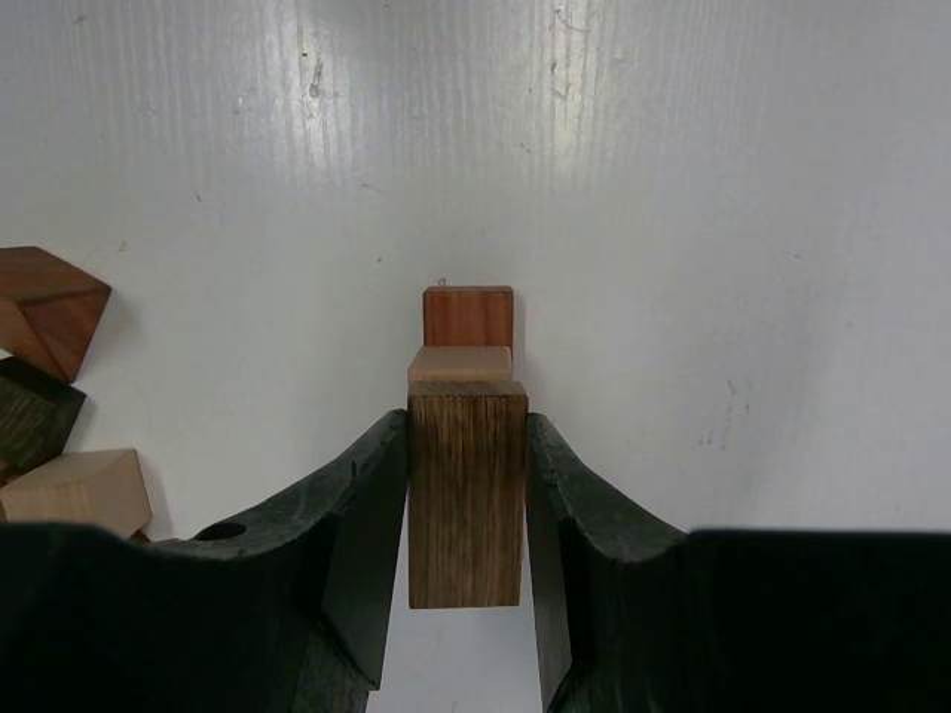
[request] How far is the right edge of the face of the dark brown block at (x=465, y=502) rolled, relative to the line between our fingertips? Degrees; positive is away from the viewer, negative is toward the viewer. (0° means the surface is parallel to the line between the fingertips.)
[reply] 4
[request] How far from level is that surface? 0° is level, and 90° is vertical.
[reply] 5°
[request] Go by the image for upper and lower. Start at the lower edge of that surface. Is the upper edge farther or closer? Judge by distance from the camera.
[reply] closer
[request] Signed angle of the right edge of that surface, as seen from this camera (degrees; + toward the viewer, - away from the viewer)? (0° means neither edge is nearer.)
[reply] -2
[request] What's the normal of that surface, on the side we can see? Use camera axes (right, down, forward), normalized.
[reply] x=0.04, y=0.21, z=-0.98
